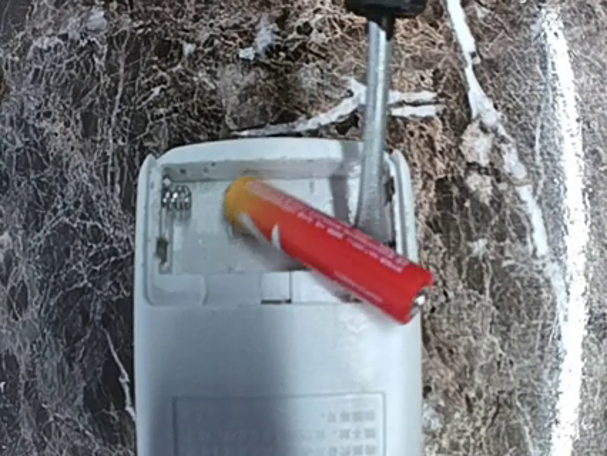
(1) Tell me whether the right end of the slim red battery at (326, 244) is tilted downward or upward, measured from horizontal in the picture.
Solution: Down
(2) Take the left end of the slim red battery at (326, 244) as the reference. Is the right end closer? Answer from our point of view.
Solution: Yes
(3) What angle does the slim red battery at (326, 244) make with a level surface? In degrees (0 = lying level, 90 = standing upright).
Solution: 16°
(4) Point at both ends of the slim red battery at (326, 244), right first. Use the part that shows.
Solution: (423, 300) and (227, 191)
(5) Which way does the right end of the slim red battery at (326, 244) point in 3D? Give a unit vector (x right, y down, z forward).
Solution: [0.78, 0.42, -0.47]
